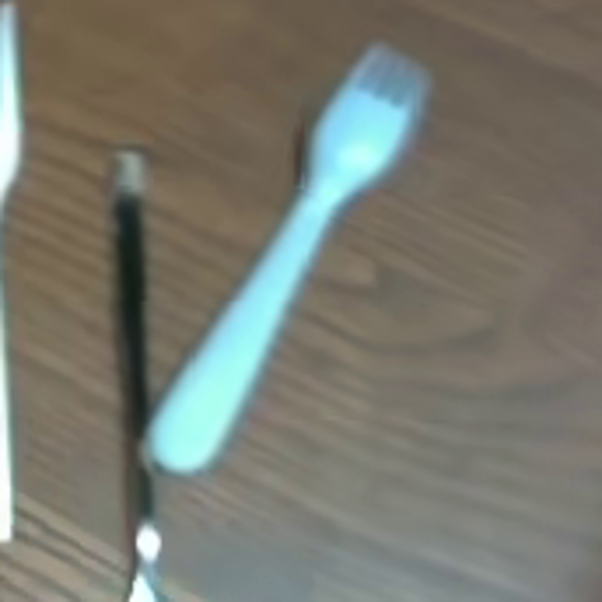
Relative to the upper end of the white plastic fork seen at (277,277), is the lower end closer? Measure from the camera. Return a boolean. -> True
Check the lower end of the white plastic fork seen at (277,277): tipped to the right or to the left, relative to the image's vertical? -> Left.
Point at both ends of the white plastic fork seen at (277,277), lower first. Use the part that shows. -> (165,469) and (404,57)
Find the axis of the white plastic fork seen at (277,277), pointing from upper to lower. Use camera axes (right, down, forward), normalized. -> [-0.42, 0.79, -0.45]
